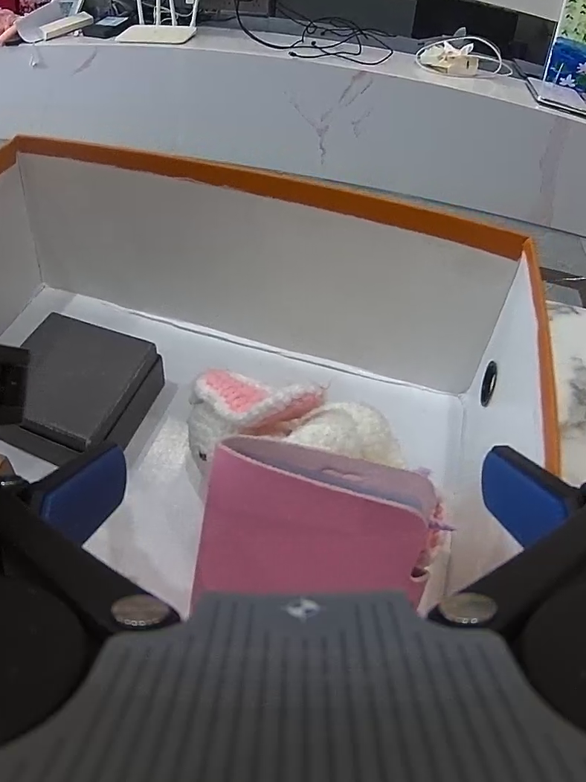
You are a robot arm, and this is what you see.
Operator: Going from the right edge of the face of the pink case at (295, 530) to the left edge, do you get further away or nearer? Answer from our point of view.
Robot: Further away
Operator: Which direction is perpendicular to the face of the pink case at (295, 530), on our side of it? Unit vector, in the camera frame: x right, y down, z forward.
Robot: [-0.23, 0.02, -0.97]
